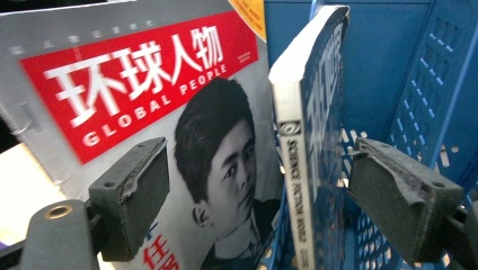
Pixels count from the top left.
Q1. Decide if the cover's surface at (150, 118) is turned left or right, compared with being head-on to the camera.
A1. Right.

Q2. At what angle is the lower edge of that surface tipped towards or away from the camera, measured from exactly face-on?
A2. Away by 1 deg.

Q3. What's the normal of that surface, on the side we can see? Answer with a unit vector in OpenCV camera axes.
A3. [0.84, 0.06, -0.54]

